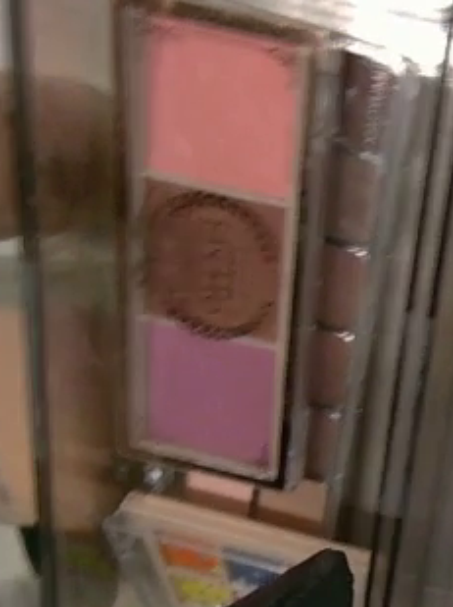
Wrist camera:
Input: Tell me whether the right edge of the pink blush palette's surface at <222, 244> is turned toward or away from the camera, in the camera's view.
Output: Toward
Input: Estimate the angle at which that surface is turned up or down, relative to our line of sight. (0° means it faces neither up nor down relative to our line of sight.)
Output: 10 deg down
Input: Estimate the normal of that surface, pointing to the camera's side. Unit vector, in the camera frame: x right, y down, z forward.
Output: [-0.41, 0.23, -0.88]
